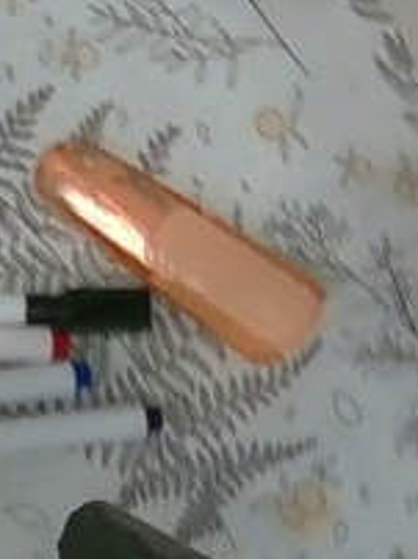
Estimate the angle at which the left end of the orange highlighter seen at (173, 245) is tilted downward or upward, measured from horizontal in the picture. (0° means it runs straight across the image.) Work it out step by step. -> Ends: left (43, 155); right (309, 339)
Result: 35° upward
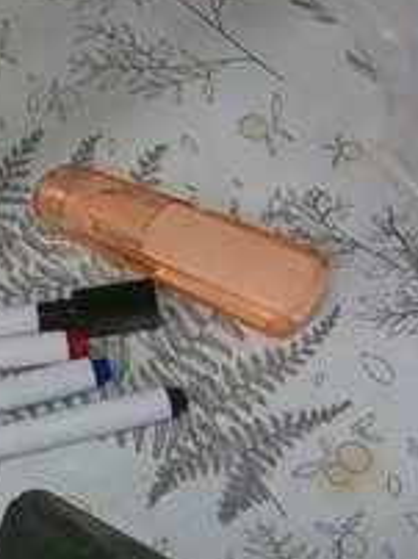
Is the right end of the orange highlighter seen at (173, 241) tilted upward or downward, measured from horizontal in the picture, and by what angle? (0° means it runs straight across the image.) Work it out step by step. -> Ends: right (318, 303); left (37, 183)
Result: 23° downward
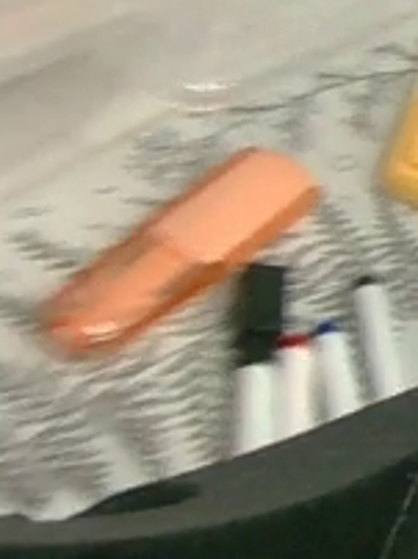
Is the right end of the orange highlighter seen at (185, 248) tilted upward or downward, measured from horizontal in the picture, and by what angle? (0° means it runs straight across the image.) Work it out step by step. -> Ends: right (299, 163); left (55, 343)
Result: 36° upward
